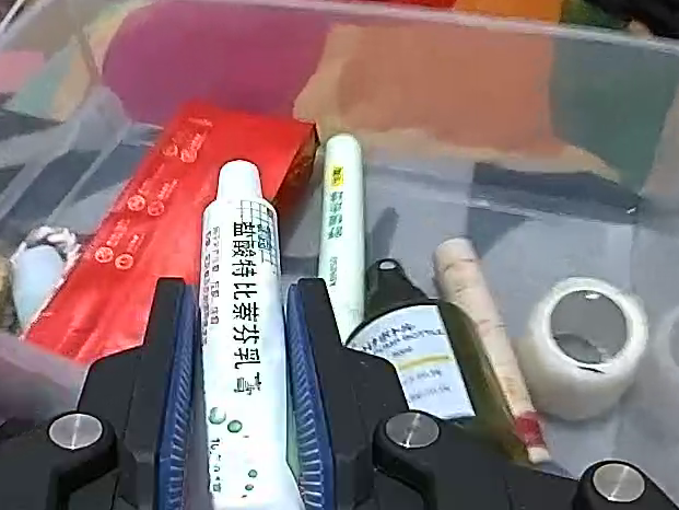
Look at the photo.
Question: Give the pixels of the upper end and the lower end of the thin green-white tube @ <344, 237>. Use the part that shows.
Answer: <342, 134> and <344, 339>

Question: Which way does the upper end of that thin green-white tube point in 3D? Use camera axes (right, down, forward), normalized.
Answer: (-0.01, -0.76, 0.65)

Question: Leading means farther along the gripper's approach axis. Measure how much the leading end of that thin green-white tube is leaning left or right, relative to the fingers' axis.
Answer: 7° right

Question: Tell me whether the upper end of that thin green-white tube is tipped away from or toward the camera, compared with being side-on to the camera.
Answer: away

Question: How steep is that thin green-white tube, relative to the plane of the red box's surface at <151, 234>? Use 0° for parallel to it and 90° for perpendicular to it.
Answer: 5°

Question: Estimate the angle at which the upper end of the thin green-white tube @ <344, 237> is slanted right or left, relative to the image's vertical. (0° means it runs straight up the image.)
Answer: 1° left

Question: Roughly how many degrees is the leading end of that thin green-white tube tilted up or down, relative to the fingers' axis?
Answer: 25° up

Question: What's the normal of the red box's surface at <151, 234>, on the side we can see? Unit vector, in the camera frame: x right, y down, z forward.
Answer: (-0.01, -0.59, -0.81)

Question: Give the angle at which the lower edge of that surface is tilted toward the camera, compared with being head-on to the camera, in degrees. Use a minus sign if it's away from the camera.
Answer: 39

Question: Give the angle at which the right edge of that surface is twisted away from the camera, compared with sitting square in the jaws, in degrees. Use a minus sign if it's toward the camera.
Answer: -8

